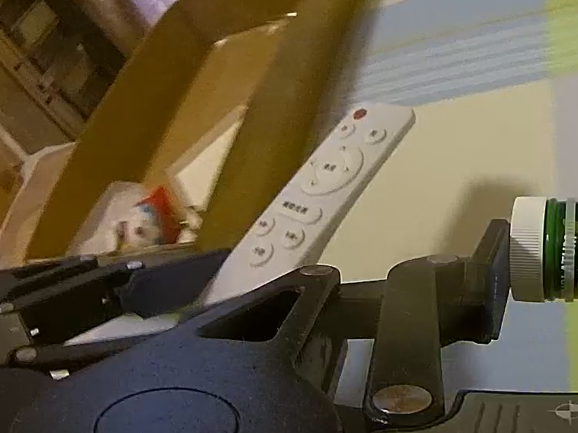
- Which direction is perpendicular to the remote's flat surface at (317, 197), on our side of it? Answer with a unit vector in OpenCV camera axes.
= (-0.45, -0.63, -0.63)
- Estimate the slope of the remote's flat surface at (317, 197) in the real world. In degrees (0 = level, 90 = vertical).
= 7°
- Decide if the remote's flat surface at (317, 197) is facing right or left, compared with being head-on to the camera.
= Left
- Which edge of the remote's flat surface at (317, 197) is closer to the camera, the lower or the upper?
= Lower
